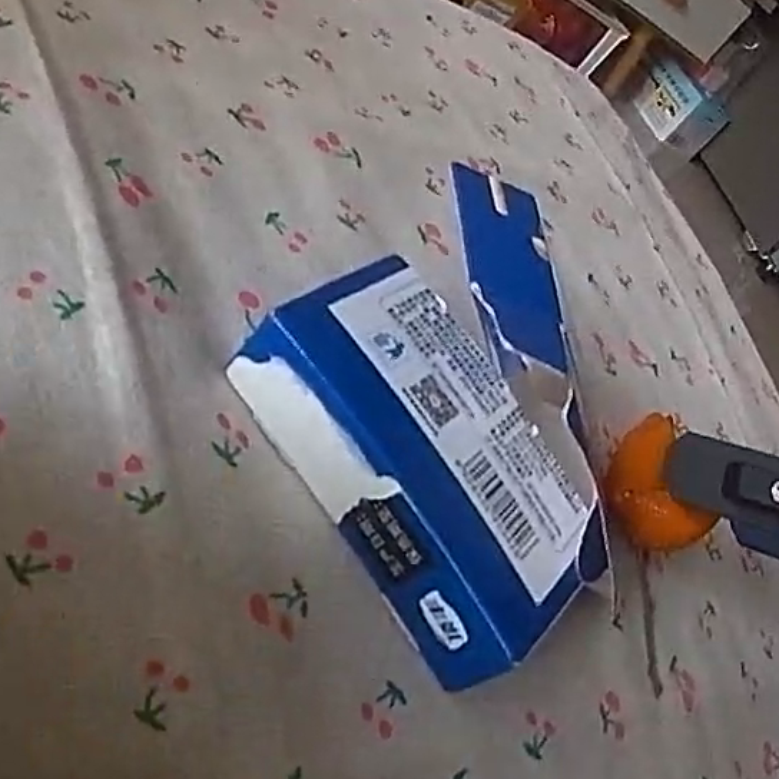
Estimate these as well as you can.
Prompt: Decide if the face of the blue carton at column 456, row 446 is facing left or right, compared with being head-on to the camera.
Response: right

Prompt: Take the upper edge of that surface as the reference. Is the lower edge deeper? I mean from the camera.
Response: no

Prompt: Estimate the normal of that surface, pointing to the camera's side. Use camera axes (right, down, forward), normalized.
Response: x=0.59, y=-0.51, z=-0.63

